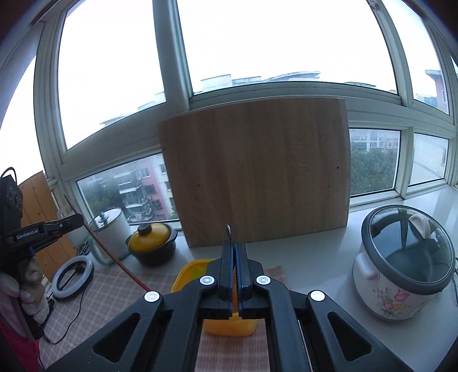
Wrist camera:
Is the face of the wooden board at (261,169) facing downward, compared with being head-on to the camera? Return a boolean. true
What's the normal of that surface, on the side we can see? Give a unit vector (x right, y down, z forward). x=-0.08, y=0.28, z=-0.96
